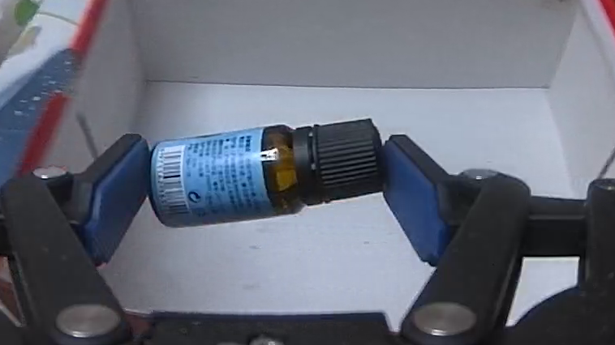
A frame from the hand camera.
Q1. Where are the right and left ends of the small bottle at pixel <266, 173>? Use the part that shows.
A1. <382, 152> and <150, 190>

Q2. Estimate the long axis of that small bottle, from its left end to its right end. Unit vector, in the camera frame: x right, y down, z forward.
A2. [0.98, -0.17, -0.04]

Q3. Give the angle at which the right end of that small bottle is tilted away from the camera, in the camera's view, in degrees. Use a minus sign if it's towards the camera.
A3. -6

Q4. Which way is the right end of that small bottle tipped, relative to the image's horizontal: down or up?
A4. up

